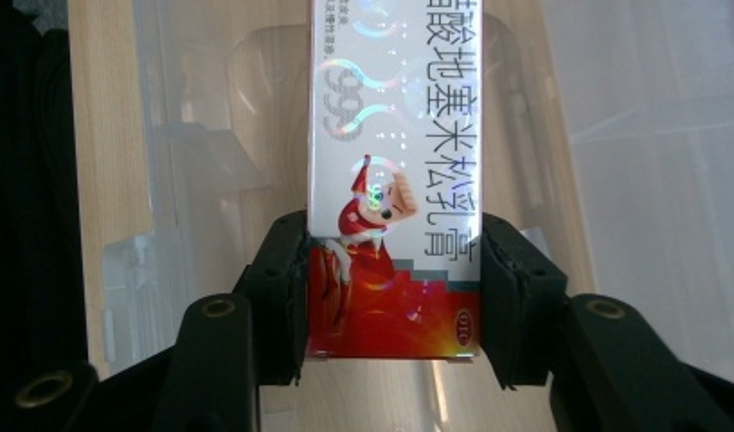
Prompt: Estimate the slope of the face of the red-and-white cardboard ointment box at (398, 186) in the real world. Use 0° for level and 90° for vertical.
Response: 8°

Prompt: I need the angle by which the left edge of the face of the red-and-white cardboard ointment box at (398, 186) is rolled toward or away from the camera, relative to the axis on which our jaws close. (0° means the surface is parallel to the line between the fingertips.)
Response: 2° away from the camera

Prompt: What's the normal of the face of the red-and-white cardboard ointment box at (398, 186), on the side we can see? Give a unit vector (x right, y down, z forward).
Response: (0.01, -0.02, -1.00)

